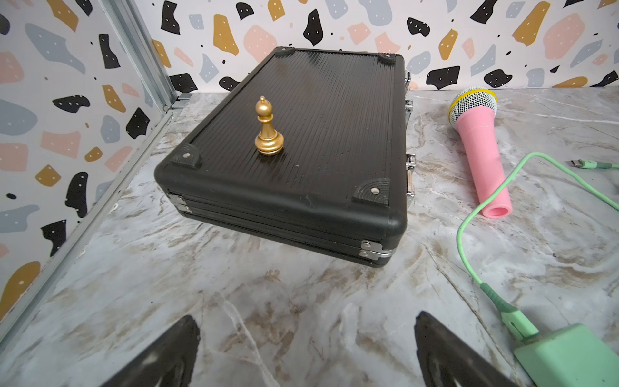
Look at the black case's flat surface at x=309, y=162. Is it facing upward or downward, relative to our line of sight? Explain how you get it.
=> Normal (right, down, forward): (-0.02, -0.67, -0.74)
Result: up
